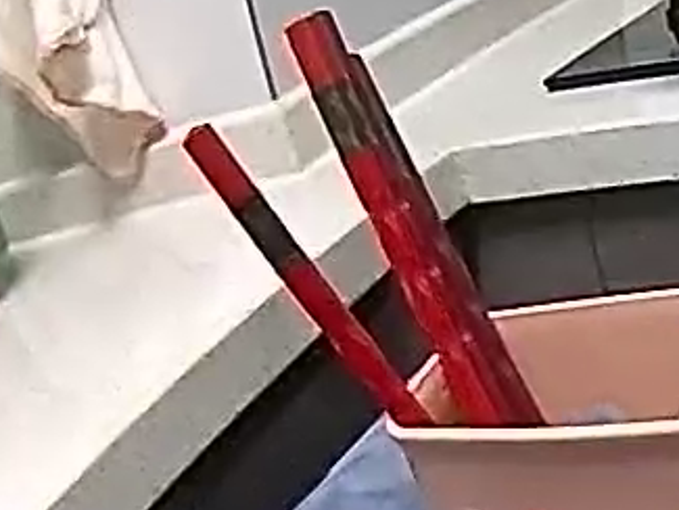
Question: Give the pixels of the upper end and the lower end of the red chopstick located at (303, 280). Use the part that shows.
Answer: (191, 128) and (420, 430)

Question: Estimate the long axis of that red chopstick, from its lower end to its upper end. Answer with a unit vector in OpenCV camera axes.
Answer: [-0.62, -0.78, -0.10]

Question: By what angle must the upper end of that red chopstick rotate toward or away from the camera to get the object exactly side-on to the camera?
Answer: turn it 6 degrees away from the camera

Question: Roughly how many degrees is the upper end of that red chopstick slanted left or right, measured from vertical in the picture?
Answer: 37 degrees left

